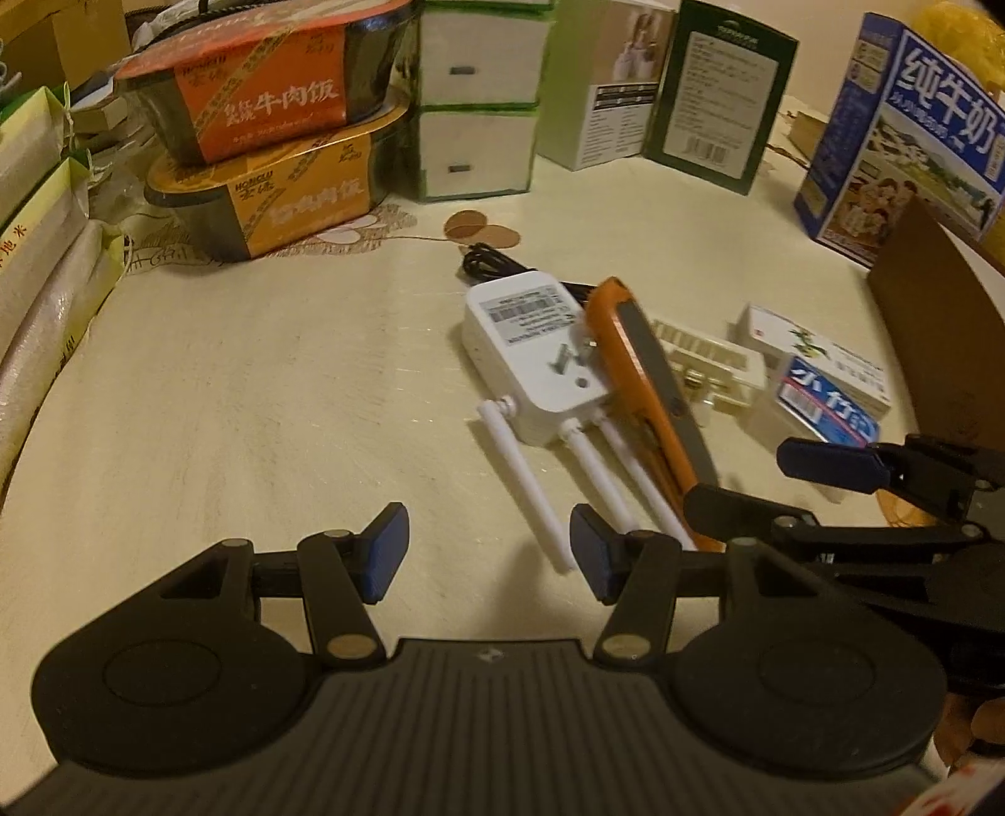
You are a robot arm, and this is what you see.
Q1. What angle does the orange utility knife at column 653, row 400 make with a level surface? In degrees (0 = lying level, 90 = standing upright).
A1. 24 deg.

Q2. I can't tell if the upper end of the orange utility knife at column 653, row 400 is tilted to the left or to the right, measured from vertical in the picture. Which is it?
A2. Left.

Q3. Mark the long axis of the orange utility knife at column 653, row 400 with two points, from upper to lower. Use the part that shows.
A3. column 597, row 283 and column 701, row 519

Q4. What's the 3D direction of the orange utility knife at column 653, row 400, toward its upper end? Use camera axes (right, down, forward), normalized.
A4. (-0.39, -0.91, 0.11)

